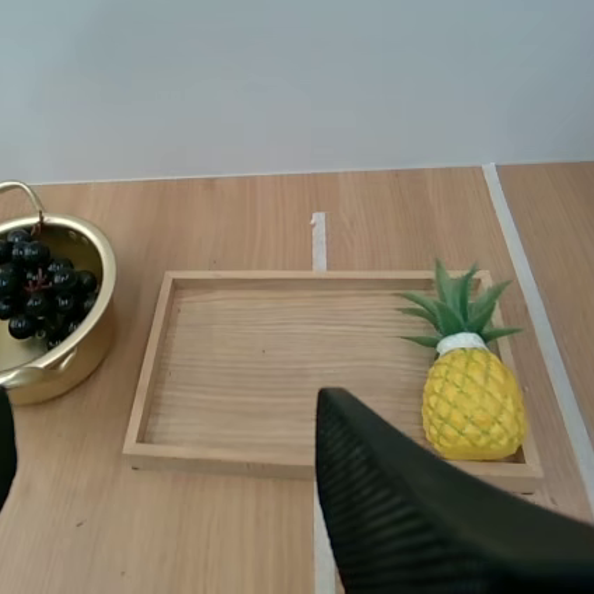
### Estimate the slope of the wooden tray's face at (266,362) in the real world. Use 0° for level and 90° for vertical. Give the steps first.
Normal (right, down, forward): (-0.04, -0.59, -0.80)
Up: (-0.04, -0.60, -0.80)
Result: 0°

